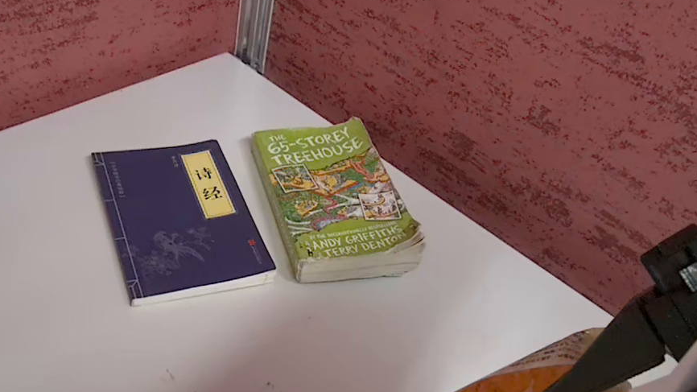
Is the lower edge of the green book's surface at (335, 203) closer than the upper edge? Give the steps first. Normal (right, down, forward): [0.17, -0.77, -0.61]
Result: Yes.
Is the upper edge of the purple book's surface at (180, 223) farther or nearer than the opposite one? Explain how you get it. Normal (right, down, forward): [0.23, -0.76, -0.61]
Result: Farther.
